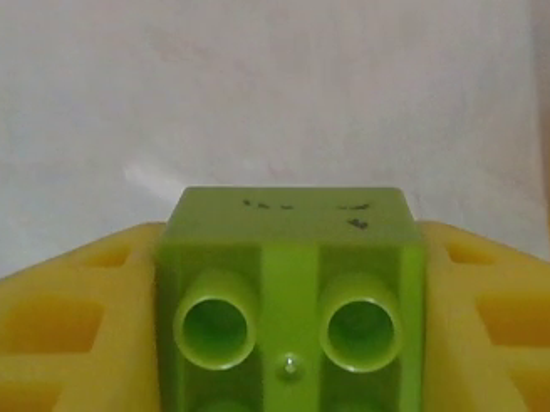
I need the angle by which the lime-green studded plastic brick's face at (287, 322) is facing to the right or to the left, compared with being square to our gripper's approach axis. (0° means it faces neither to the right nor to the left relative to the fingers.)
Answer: 1 degree left
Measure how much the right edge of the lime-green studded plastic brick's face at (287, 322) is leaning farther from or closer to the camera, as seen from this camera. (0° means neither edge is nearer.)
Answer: 1 degree closer
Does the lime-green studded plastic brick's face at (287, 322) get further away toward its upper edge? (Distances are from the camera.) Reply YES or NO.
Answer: NO
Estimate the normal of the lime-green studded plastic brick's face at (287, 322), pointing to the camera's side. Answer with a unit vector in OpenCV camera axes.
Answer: [-0.03, 0.27, -0.96]
